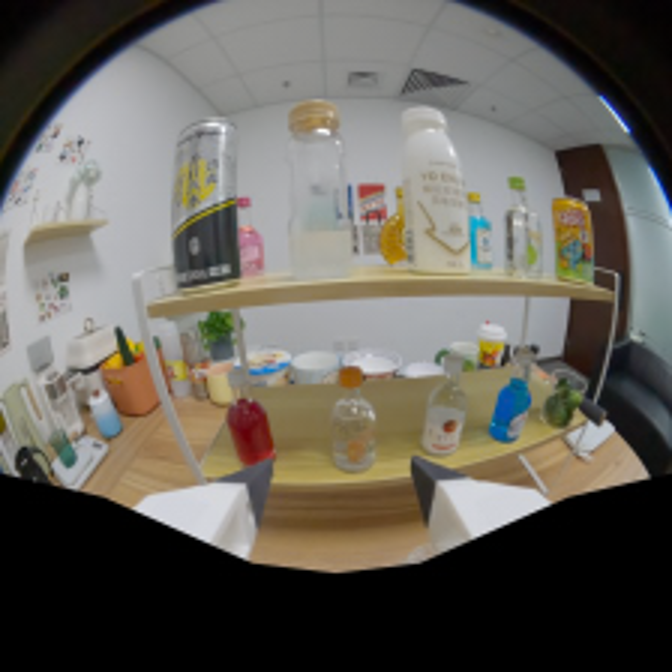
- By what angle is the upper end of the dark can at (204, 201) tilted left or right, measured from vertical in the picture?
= 2 deg left
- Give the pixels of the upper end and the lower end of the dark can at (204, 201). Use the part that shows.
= (207, 120) and (213, 286)
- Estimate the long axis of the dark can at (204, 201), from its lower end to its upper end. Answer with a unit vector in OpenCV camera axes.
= (-0.08, -0.94, -0.32)
